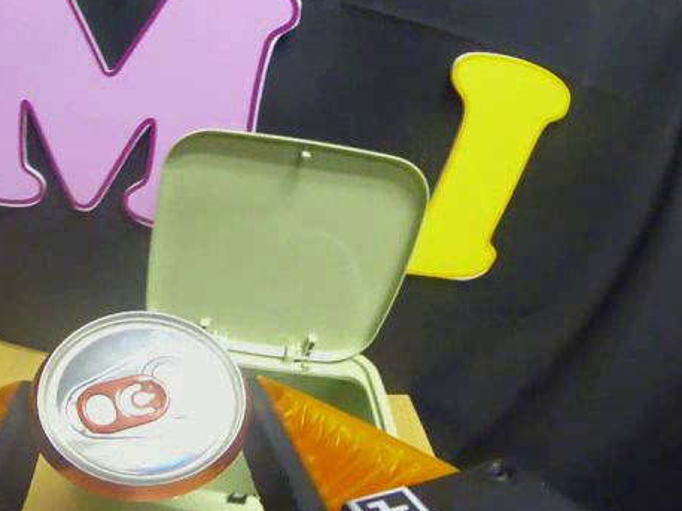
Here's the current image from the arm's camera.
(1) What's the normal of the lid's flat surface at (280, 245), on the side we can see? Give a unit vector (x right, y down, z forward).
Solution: [0.11, 0.47, -0.88]
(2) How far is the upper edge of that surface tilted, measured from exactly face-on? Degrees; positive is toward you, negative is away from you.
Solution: 27
